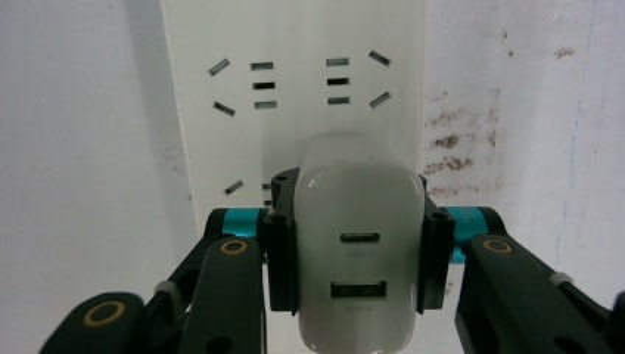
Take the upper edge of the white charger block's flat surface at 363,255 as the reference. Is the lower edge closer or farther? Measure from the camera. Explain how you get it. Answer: Normal (right, down, forward): [0.01, 0.24, -0.97]
Result: Farther.
